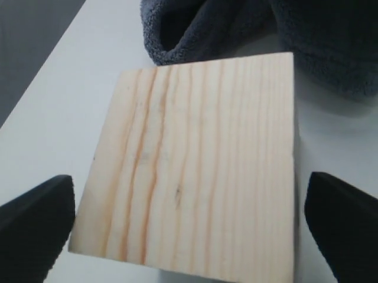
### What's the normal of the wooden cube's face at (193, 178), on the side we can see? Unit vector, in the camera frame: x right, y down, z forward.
x=-0.34, y=-0.38, z=-0.86

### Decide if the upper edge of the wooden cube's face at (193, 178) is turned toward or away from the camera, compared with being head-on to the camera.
away

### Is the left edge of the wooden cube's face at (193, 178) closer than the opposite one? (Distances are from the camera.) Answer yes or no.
no

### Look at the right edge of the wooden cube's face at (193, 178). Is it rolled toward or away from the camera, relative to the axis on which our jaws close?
toward

